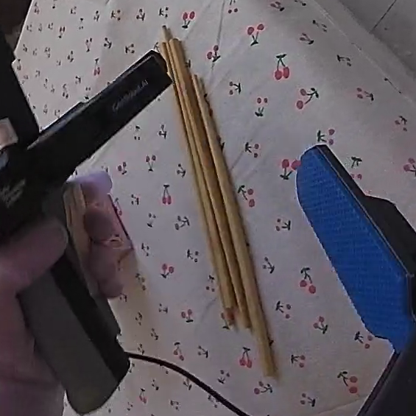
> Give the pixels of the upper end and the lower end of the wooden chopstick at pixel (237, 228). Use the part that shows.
(197, 76) and (269, 378)
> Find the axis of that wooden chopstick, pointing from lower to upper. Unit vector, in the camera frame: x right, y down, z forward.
x=-0.24, y=-0.97, z=0.09
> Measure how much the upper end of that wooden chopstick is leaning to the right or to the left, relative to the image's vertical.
13 degrees to the left
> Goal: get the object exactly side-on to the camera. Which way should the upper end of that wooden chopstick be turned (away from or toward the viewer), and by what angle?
turn it 2 degrees toward the viewer
